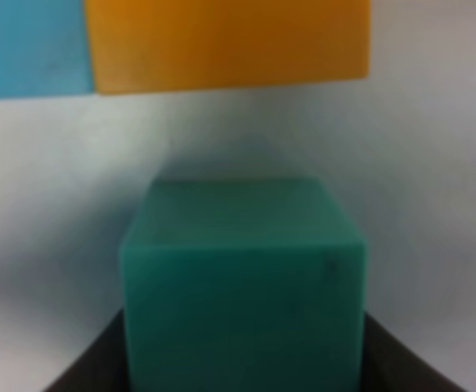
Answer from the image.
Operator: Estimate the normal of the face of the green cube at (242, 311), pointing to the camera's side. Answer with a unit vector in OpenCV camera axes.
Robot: (0.04, 0.27, -0.96)
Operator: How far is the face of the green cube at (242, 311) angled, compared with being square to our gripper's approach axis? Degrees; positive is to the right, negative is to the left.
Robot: -2
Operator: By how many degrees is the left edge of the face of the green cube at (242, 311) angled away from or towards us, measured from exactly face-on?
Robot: 3° towards us
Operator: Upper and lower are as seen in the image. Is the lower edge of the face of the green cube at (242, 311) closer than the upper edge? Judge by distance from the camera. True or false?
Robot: false
